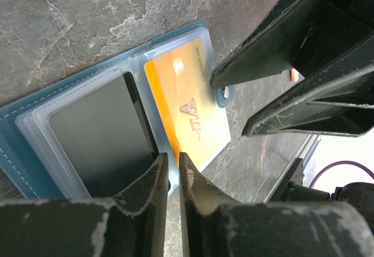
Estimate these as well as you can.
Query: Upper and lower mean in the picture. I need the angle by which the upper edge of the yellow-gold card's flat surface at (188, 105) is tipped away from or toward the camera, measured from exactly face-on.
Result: 6 deg toward
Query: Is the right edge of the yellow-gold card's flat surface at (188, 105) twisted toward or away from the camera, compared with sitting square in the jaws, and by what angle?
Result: 46 deg away
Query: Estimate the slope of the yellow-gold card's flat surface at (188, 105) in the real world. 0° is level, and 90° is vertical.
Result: 2 deg
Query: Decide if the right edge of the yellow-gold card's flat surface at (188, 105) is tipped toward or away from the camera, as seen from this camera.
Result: away
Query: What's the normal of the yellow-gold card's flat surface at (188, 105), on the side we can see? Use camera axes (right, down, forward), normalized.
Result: (0.75, 0.13, -0.65)
